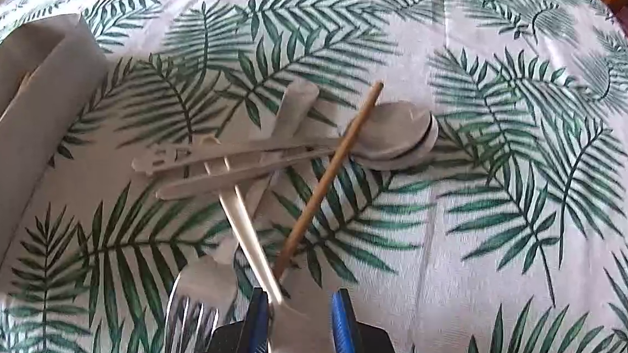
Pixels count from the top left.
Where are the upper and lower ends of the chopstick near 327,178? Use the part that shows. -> 381,81 and 273,276
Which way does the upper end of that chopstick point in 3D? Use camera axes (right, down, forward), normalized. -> x=0.46, y=-0.80, z=0.38
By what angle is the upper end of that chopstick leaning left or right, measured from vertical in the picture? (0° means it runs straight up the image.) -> 29° right
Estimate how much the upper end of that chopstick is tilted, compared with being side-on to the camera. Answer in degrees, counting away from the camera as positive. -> 26
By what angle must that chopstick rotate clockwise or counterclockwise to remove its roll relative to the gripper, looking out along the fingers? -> turn it 32° counterclockwise
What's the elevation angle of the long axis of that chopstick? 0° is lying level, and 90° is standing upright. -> 4°
